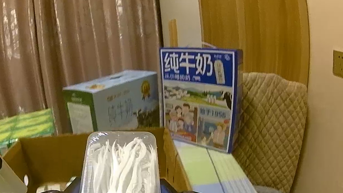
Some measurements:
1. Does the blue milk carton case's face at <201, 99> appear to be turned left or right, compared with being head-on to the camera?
Left
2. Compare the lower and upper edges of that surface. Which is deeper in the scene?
The lower edge
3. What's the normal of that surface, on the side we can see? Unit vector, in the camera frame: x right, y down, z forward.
(-0.49, 0.24, -0.84)
